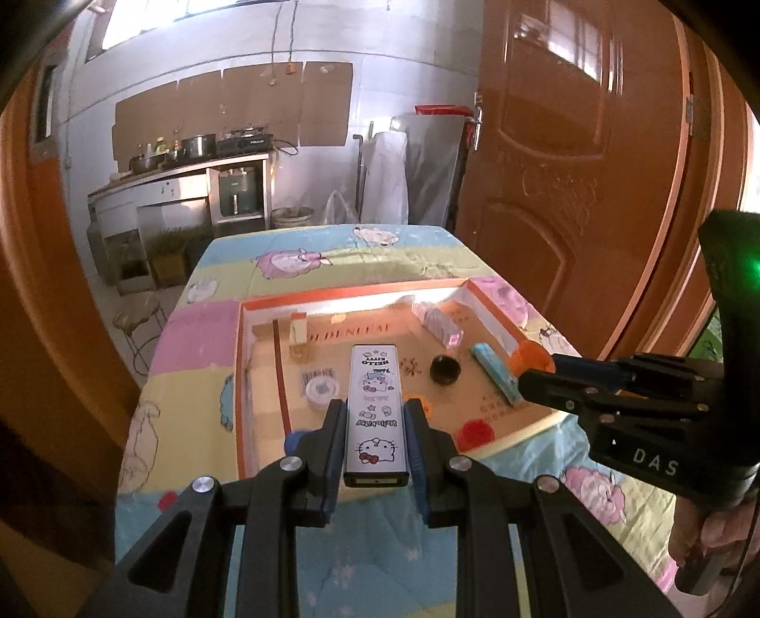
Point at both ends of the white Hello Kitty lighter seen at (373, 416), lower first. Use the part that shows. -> (375, 487) and (372, 345)
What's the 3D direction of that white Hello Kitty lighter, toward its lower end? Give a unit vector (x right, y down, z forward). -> x=0.04, y=0.70, z=-0.71
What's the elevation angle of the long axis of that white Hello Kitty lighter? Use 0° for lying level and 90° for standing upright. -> 10 deg
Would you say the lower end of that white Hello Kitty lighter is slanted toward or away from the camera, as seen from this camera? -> toward the camera
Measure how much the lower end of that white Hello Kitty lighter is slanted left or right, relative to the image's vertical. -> 2 deg right
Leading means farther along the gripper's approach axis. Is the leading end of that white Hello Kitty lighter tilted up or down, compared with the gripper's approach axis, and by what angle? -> 34 deg up
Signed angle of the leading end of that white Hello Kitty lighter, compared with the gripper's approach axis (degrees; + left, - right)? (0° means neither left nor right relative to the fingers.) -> 2
